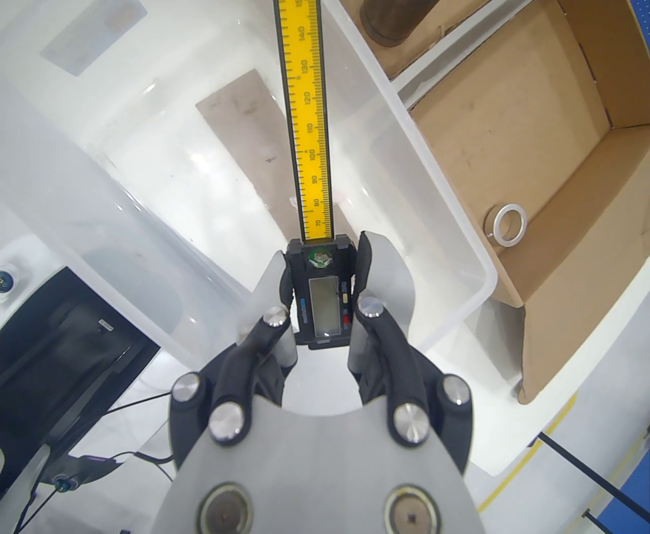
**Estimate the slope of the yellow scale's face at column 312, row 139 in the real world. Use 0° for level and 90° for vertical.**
16 degrees

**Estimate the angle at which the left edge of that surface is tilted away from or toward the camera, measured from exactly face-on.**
Toward by 3 degrees

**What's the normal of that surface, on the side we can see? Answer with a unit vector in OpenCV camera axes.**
x=0.10, y=0.48, z=-0.87

